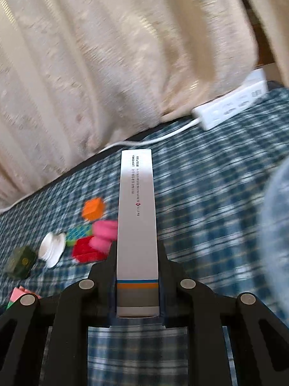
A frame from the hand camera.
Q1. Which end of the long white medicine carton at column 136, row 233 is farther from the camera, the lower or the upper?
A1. the upper end

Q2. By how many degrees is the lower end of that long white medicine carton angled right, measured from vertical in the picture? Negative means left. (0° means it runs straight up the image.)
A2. 0

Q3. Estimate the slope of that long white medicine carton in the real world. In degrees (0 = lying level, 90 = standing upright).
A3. 12 degrees

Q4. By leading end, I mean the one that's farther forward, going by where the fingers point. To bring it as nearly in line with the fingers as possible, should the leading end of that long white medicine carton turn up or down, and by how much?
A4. turn it 40 degrees down

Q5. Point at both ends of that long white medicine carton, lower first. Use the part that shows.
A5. column 136, row 318 and column 137, row 148

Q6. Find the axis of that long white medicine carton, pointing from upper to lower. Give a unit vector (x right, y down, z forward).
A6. (0.02, 0.81, -0.59)

